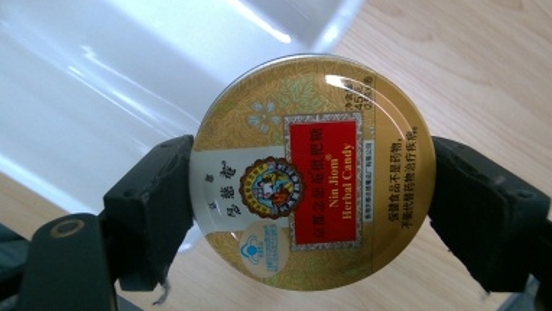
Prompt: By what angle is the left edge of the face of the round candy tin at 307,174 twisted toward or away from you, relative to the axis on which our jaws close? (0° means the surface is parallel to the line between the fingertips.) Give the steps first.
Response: Normal (right, down, forward): x=0.00, y=0.23, z=-0.97
Line between the fingertips: x=1.00, y=0.01, z=-0.01
Result: toward by 1 degree

